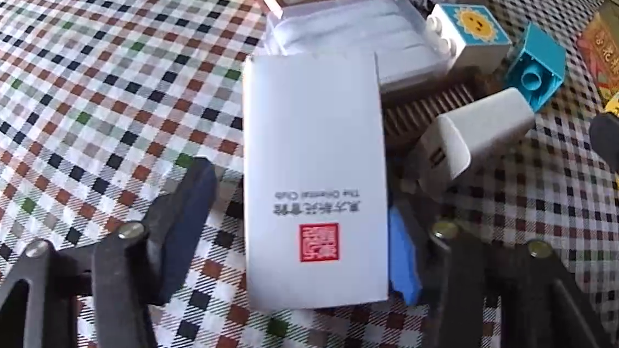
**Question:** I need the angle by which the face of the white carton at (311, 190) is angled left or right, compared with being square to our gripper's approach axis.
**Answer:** right by 1°

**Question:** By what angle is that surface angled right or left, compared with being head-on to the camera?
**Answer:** right by 6°

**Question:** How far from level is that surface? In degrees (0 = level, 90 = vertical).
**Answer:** 22°

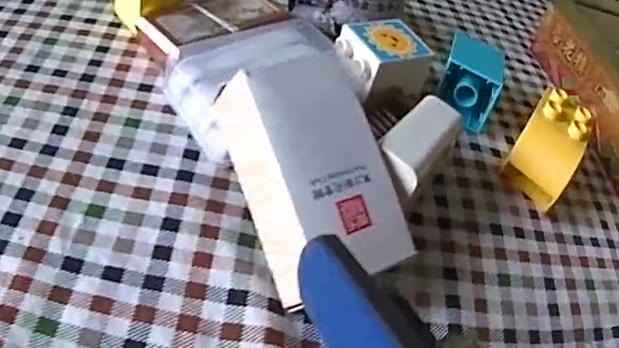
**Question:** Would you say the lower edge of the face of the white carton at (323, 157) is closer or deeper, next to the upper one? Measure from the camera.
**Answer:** closer

